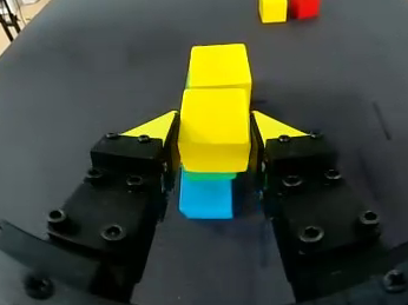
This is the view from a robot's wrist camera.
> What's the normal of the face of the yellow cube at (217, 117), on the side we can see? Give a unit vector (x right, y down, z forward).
[-0.12, -0.52, -0.85]
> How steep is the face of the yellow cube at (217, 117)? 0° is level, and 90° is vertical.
5 deg.
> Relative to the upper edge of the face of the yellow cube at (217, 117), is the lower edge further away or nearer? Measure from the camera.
Nearer.
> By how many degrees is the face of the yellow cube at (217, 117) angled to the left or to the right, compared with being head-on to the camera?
6 deg left.
